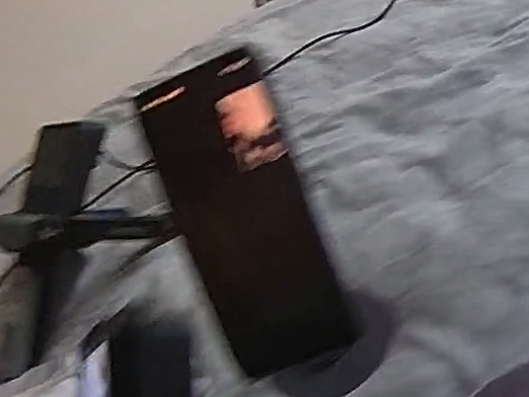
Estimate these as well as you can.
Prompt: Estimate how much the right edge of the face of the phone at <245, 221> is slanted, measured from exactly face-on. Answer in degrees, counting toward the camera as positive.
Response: 17

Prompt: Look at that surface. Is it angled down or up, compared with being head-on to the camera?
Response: down

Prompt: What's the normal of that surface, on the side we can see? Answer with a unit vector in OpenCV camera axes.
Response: [-0.27, 0.12, -0.96]

